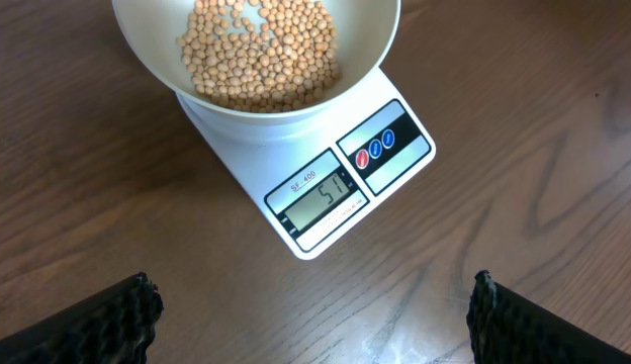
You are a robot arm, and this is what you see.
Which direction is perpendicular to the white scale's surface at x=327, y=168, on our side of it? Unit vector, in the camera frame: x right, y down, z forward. (0.19, -0.07, -0.98)
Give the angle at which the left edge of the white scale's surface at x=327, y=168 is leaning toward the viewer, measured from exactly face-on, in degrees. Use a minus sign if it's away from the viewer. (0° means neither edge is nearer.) 13
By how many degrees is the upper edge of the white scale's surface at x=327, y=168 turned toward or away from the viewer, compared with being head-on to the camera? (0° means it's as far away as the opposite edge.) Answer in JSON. {"direction": "away", "degrees": 7}
